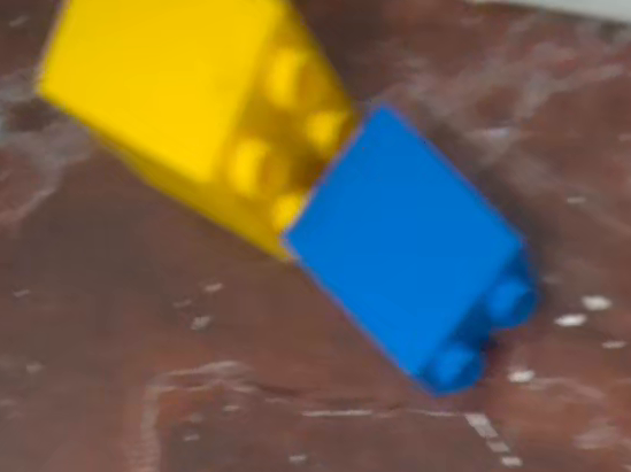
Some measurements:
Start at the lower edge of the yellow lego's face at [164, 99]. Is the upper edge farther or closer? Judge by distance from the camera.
farther
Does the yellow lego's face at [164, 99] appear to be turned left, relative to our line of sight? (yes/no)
yes
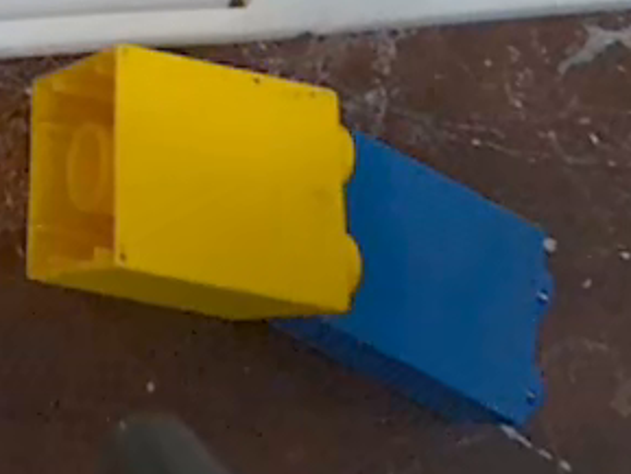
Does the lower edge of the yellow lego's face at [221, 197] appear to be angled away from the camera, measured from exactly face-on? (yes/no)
no
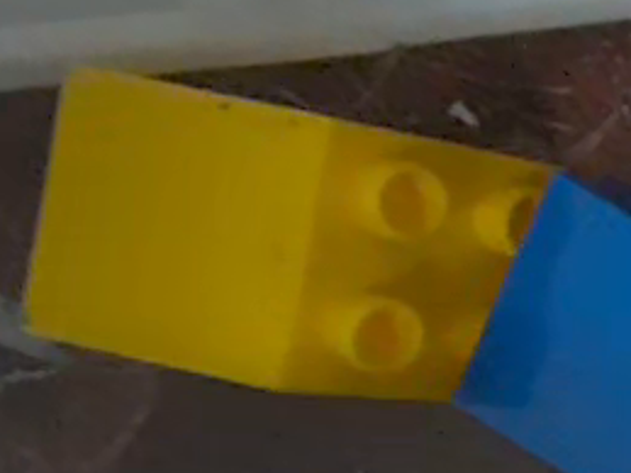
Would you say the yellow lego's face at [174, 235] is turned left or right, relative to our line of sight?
left
